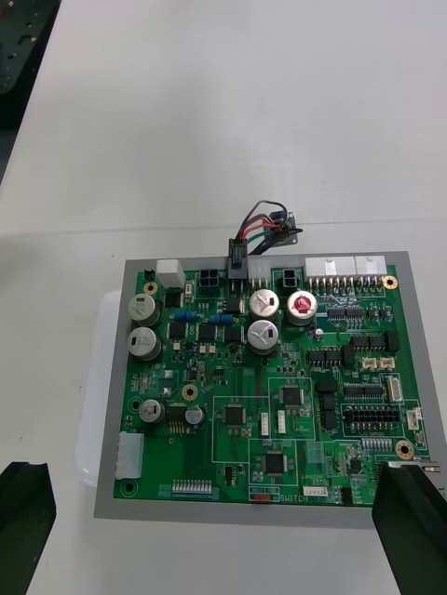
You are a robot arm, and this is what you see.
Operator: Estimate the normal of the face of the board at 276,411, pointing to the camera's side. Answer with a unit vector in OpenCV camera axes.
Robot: [-0.10, -0.37, -0.92]
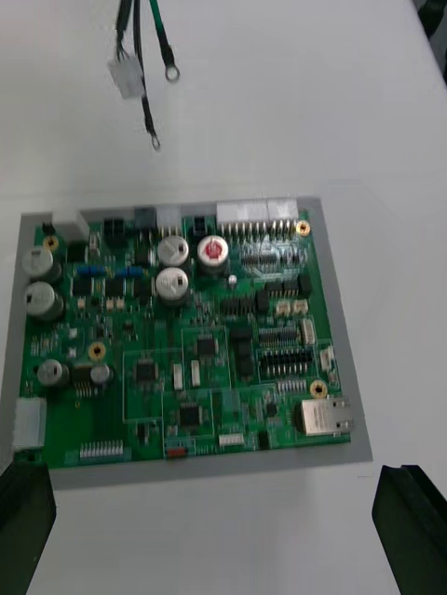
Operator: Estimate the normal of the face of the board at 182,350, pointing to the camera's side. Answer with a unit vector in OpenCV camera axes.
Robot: [0.02, -0.32, -0.95]
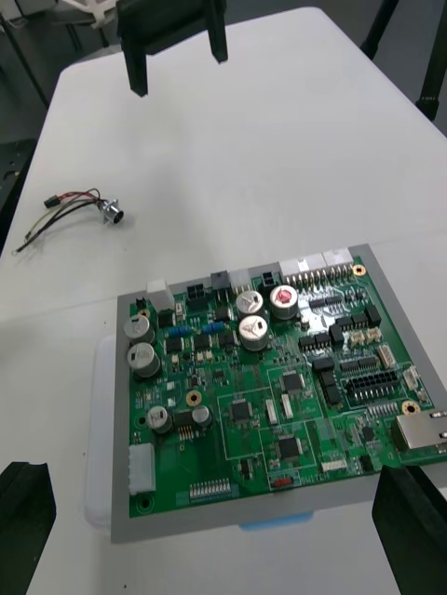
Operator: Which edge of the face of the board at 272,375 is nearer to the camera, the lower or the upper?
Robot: lower
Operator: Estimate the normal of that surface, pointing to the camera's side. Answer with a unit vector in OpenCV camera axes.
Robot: [-0.16, -0.56, -0.81]
